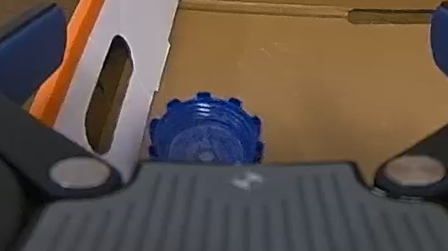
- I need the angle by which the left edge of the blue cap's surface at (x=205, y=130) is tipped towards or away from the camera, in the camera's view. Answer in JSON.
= {"direction": "away", "degrees": 4}
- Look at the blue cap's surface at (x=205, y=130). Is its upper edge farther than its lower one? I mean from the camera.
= yes
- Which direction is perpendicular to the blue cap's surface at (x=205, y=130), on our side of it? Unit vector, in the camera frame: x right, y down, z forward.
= (-0.04, -0.55, -0.83)
